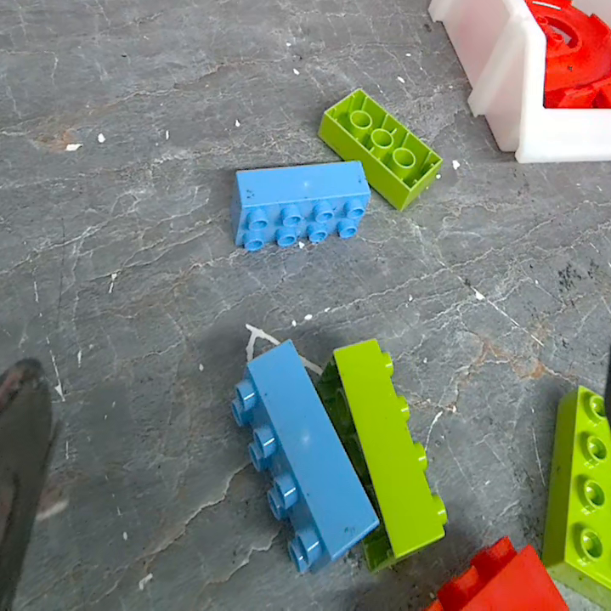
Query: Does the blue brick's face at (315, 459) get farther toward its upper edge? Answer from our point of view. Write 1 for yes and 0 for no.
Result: 1
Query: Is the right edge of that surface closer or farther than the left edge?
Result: Farther.
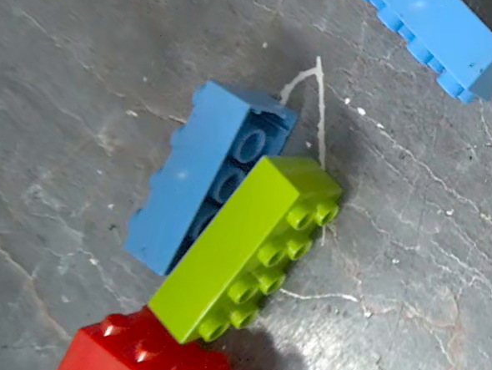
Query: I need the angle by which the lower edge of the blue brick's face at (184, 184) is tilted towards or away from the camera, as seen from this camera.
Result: 1 degree away.
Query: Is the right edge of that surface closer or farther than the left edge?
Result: Closer.
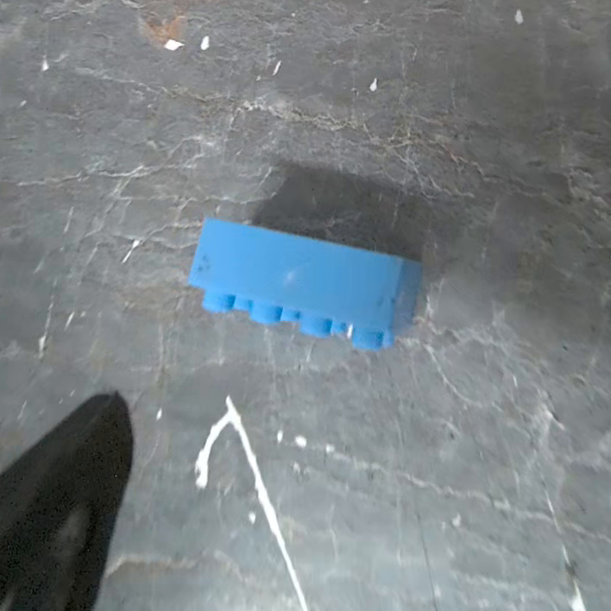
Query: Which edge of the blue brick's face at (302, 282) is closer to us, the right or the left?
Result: Right.
